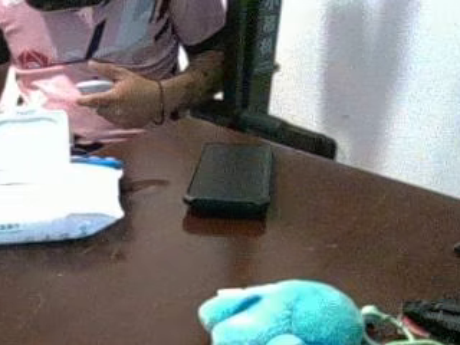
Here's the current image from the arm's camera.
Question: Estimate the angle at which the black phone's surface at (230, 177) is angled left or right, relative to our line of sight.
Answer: 6 degrees right

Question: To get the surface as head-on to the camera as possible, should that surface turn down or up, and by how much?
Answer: turn it 68 degrees down

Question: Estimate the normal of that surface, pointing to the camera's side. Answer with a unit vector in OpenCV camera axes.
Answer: x=0.04, y=-0.93, z=-0.37

